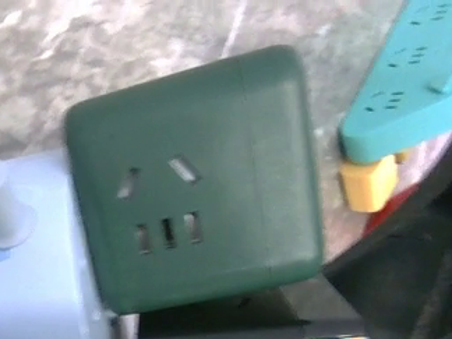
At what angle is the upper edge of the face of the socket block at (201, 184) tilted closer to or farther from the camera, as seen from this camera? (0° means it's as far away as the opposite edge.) Closer by 5 degrees.
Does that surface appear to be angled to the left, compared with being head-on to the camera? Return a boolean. False
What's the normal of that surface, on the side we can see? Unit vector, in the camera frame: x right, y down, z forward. (0.22, 0.05, -0.97)
